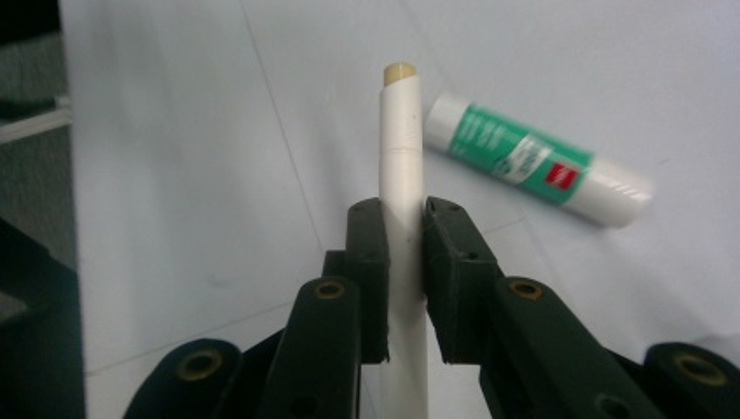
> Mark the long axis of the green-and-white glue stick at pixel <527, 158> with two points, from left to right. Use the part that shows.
<429, 113> and <642, 210>
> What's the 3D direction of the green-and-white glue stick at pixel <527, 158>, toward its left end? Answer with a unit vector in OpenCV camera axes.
[-0.86, -0.46, 0.21]
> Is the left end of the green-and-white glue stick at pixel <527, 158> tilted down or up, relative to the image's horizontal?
Up
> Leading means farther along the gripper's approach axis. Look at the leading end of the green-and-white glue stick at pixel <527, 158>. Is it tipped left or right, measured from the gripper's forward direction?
Left
